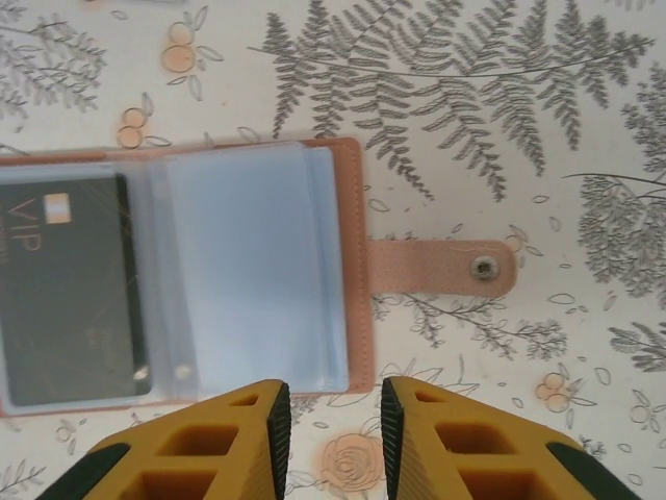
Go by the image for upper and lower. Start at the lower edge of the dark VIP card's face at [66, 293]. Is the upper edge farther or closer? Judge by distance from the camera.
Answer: Closer
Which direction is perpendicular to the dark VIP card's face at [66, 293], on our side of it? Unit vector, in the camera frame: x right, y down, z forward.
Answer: [0.07, 0.10, -0.99]
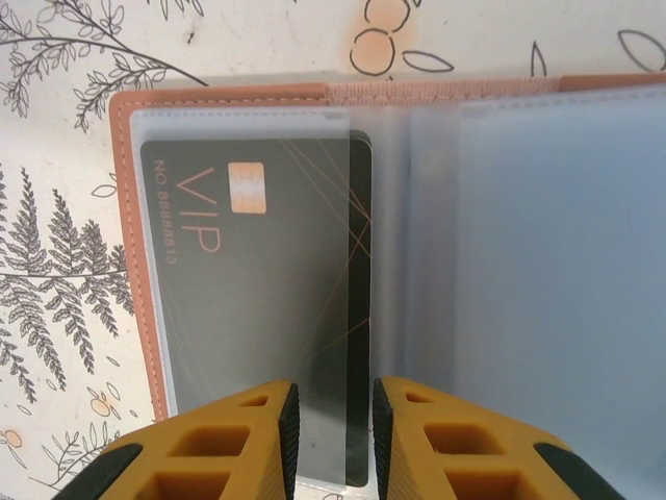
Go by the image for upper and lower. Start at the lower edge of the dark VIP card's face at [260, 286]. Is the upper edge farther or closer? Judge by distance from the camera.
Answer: Closer
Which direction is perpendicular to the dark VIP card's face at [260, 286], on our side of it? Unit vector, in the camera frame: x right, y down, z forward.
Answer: [-0.28, 0.28, -0.92]
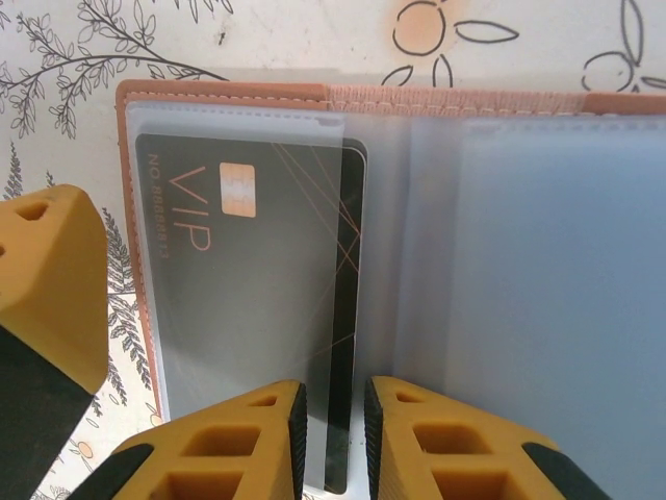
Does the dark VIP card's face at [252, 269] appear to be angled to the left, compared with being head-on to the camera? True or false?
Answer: True
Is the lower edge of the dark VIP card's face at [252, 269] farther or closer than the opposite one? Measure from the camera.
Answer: Farther
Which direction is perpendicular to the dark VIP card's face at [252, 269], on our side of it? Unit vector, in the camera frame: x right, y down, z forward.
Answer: [-0.39, 0.29, -0.87]
